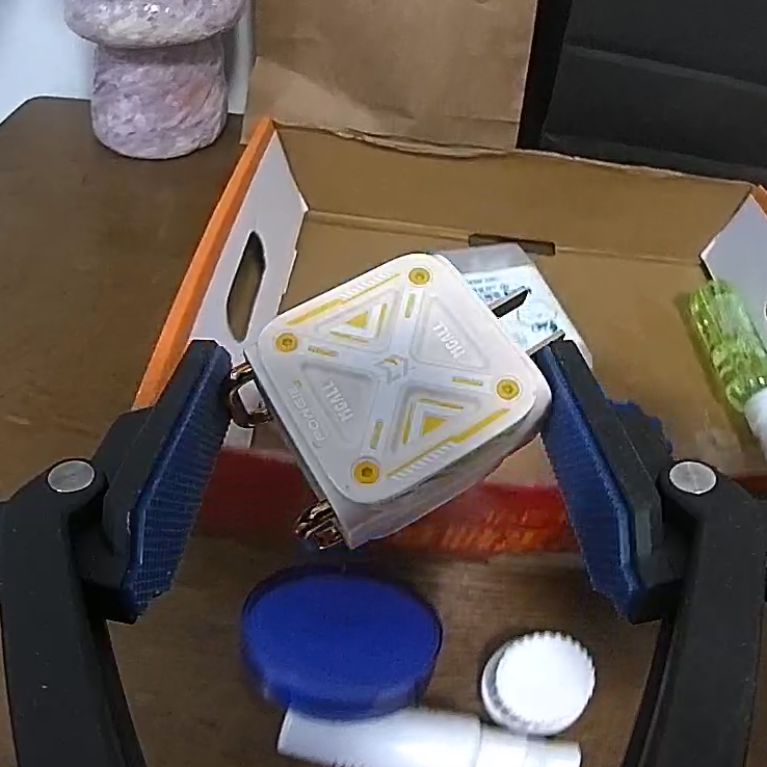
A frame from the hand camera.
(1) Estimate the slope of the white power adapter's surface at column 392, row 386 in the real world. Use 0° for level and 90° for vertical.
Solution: 18 degrees
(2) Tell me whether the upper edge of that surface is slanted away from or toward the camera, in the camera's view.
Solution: away
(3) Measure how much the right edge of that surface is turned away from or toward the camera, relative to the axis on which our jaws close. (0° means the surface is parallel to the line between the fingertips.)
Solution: toward by 1 degree
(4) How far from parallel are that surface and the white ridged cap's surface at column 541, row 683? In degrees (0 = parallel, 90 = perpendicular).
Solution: 19 degrees
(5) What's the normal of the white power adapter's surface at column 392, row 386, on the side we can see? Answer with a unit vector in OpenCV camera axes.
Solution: [0.01, -0.39, -0.92]
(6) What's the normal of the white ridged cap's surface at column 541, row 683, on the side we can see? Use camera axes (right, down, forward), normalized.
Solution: [0.09, -0.65, -0.75]
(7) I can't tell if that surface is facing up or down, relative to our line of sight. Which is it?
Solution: up
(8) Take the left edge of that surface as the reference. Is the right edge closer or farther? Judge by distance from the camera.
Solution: farther
